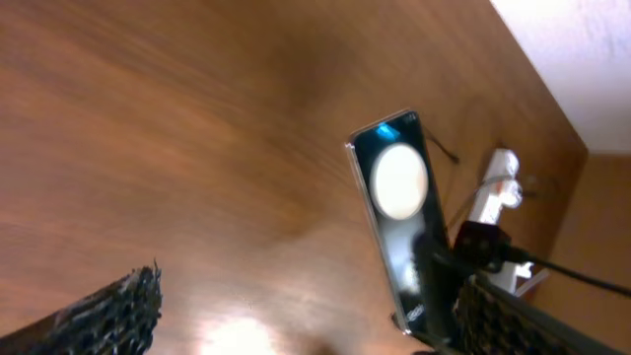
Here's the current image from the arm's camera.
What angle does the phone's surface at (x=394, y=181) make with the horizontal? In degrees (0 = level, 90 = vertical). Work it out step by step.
Normal (right, down, forward): [0.49, 0.07, -0.87]
Up: [0.52, 0.14, -0.84]
Result: 5°.

